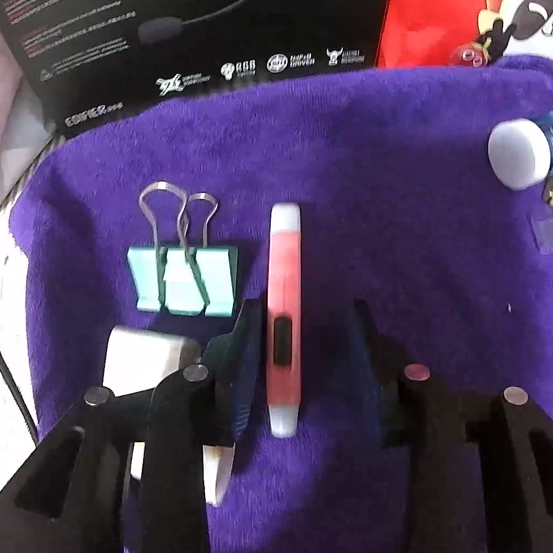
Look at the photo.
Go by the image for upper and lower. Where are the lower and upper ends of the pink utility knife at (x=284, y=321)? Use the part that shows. (x=284, y=437) and (x=286, y=203)
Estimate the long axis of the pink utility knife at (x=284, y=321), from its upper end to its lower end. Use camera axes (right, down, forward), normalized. (-0.02, 0.96, -0.28)
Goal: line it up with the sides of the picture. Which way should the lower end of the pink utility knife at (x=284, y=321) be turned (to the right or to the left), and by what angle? turn it to the right by 1 deg
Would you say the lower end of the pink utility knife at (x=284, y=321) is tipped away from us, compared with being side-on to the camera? no
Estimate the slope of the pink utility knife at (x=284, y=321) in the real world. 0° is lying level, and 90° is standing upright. 0 deg
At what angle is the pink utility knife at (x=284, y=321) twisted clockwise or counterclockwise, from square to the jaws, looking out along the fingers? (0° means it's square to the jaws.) 0 deg
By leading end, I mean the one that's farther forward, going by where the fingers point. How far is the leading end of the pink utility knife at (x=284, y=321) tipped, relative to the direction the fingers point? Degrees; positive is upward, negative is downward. 49
